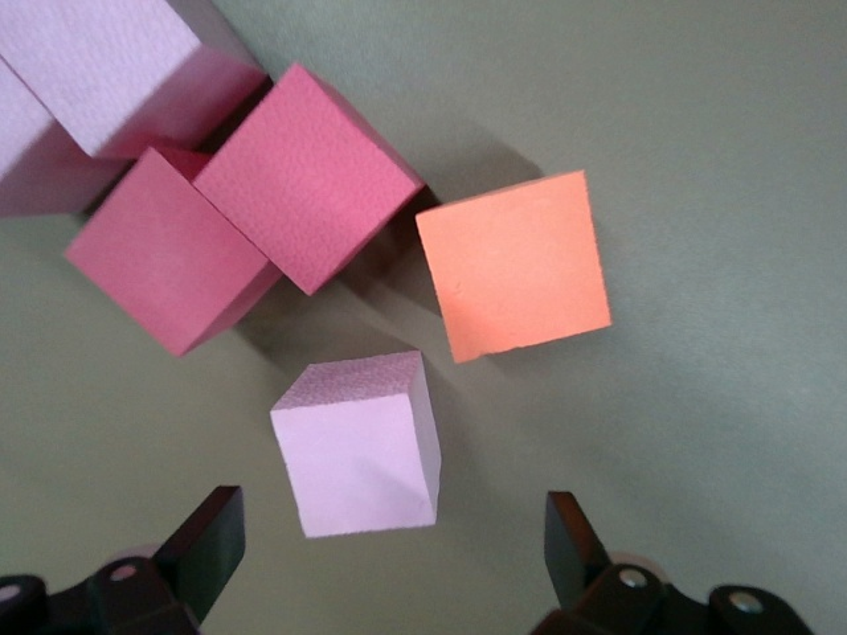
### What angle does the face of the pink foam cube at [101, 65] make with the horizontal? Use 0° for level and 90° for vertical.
2°

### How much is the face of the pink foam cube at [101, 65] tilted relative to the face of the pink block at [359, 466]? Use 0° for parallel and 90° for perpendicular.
3°

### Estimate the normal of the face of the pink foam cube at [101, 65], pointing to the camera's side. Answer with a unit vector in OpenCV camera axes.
(-0.06, 0.27, -0.96)

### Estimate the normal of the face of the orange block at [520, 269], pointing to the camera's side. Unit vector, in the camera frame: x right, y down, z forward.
(-0.09, 0.25, -0.96)

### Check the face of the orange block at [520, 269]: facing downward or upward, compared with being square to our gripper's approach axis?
downward

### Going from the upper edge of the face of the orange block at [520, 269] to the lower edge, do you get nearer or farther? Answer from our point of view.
farther

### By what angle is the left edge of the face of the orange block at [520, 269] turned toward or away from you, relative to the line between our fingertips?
5° away from me

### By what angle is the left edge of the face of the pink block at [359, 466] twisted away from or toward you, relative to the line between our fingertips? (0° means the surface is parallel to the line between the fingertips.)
5° away from me

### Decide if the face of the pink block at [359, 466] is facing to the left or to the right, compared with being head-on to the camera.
to the left

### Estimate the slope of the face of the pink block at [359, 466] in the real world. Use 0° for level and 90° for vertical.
1°

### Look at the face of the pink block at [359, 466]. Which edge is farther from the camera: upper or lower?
the lower edge

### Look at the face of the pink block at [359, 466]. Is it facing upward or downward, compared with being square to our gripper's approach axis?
downward

